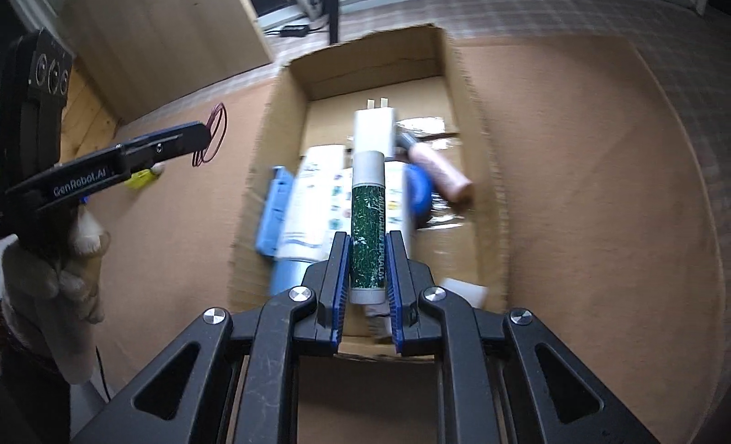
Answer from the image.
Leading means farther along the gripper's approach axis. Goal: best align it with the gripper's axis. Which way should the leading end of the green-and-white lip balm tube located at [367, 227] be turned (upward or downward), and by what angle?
turn it 52 degrees down

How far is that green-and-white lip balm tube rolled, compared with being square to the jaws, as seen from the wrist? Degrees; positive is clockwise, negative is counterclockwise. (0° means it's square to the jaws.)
1

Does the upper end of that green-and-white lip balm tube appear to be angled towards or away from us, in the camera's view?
away

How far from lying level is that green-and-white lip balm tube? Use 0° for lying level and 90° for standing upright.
7 degrees

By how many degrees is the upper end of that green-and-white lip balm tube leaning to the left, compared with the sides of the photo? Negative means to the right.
-1

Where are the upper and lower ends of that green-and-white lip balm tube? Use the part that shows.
[369, 150] and [366, 304]

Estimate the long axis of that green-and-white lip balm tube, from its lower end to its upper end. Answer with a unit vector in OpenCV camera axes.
[0.02, -0.98, 0.21]

